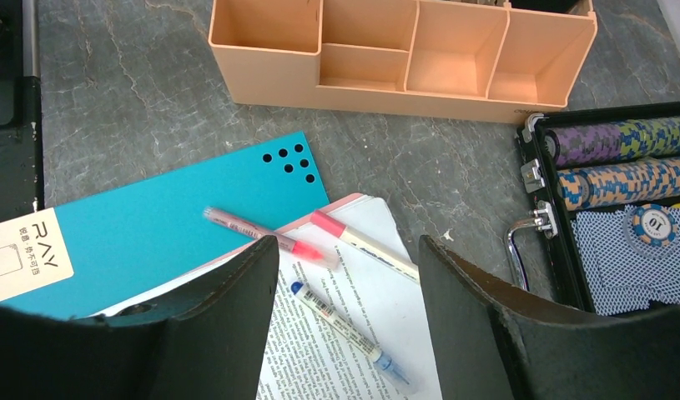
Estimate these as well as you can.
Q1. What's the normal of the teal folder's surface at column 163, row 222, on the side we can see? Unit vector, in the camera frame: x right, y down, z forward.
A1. x=0.12, y=-0.19, z=-0.97

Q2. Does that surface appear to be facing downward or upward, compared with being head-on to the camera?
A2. up

